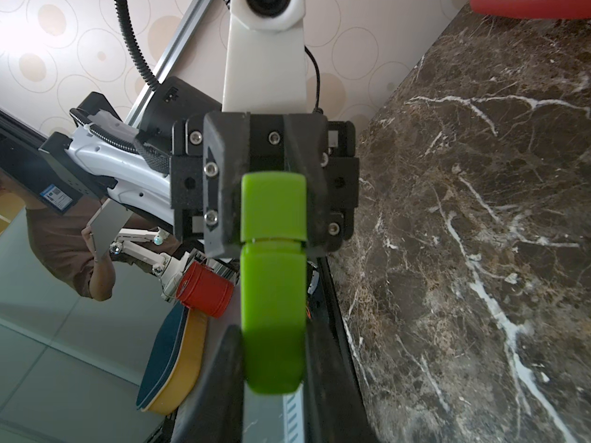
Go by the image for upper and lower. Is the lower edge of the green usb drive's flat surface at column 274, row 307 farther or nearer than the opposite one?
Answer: Farther.
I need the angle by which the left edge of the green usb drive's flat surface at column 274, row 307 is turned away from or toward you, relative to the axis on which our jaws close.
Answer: Toward me by 3 degrees.
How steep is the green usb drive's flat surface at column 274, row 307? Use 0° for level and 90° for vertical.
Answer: 80 degrees.
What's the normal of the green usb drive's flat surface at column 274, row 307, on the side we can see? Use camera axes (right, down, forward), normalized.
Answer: [0.11, 0.23, -0.97]
